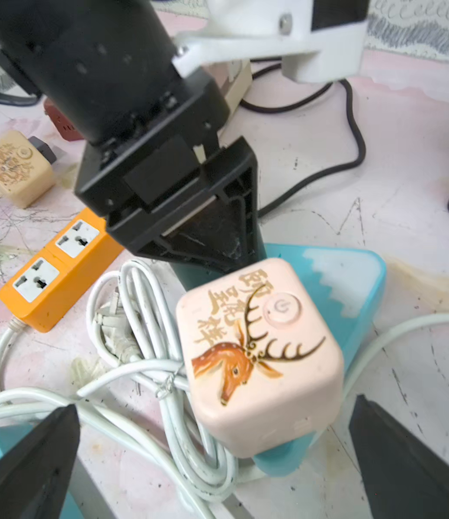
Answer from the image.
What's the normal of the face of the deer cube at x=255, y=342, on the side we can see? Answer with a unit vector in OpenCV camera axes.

[-0.24, -0.64, -0.73]

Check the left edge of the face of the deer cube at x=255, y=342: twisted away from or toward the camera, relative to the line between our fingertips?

away

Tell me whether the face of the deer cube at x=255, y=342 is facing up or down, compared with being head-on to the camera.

up

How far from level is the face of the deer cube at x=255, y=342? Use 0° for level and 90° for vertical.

10 degrees

